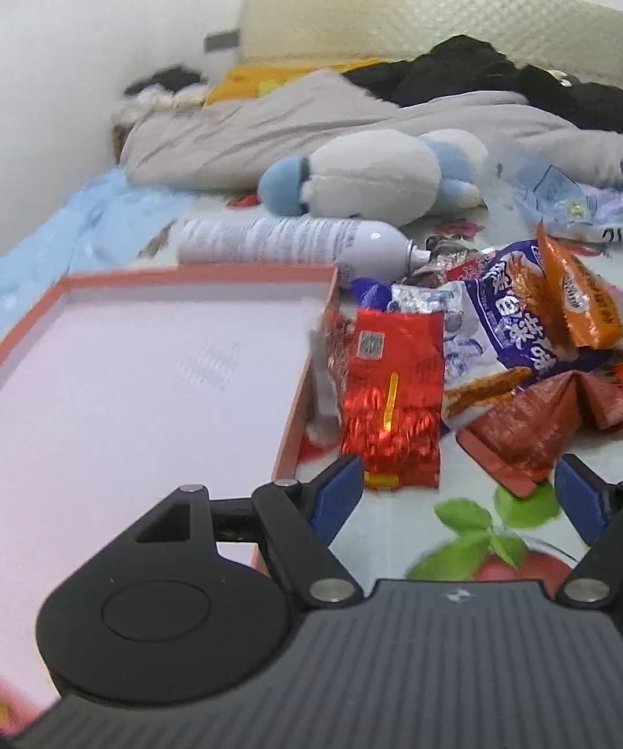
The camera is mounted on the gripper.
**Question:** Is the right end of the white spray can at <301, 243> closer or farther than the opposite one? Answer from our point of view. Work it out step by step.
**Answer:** Ends: right <429, 258>; left <174, 235>
Axis, left to right (right, down, forward): [0.94, 0.15, -0.29]
Result: Closer.

